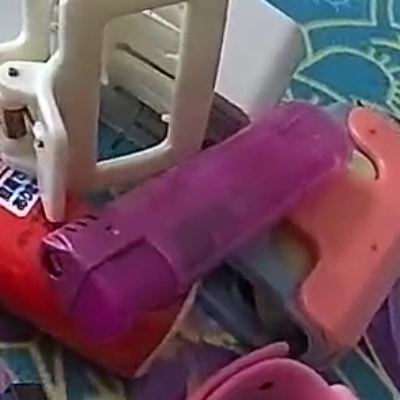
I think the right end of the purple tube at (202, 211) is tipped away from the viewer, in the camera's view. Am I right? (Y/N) Y
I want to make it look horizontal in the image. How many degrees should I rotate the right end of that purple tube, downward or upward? turn it 34 degrees downward
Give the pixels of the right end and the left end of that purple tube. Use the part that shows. (340, 115) and (60, 303)
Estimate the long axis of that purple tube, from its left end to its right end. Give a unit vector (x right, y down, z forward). [0.56, -0.36, 0.75]
